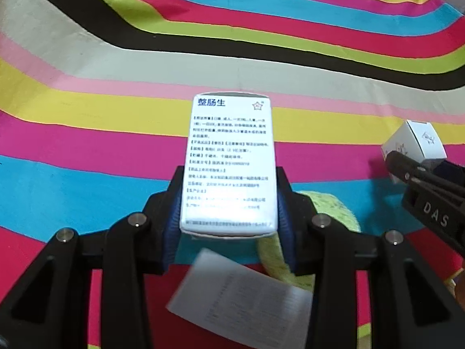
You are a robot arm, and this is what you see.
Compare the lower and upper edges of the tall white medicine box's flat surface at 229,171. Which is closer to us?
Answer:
lower
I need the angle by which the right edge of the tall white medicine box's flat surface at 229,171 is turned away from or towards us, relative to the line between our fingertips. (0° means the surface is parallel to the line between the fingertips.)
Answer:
away by 3 degrees
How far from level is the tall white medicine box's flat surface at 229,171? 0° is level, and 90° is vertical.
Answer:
13 degrees
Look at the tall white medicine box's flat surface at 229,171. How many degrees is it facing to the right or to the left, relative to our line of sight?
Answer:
right by 4 degrees
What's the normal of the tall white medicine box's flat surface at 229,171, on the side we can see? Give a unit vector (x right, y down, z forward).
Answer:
(0.07, -0.30, -0.95)
